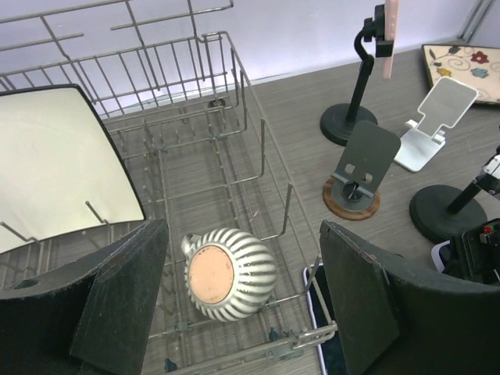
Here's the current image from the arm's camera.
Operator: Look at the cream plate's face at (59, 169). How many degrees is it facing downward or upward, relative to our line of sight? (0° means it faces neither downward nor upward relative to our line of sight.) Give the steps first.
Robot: Normal (right, down, forward): (0.24, 0.68, -0.69)
Result: 40° down
